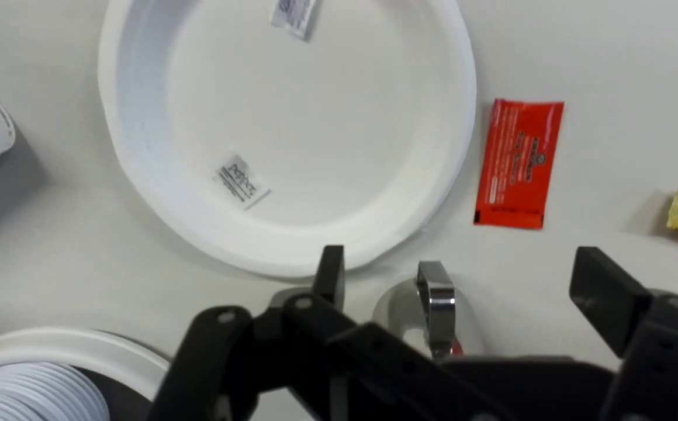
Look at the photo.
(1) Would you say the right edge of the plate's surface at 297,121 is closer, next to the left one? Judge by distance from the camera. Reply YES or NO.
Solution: YES
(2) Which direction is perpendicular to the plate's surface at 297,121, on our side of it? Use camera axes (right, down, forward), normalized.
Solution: (-0.08, 0.28, -0.96)
